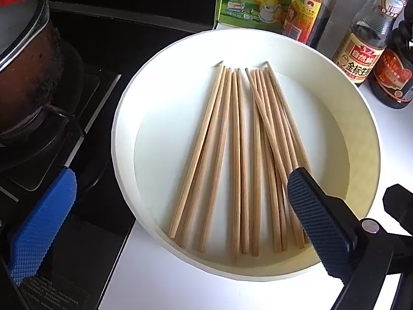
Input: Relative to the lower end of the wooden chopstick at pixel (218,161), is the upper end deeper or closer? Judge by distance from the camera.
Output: deeper
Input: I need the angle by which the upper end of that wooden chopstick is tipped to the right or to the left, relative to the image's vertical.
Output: 9 deg to the right
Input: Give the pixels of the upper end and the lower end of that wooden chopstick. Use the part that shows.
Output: (230,69) and (202,252)
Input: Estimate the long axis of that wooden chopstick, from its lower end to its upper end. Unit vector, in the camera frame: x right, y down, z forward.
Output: (0.15, -0.90, 0.41)
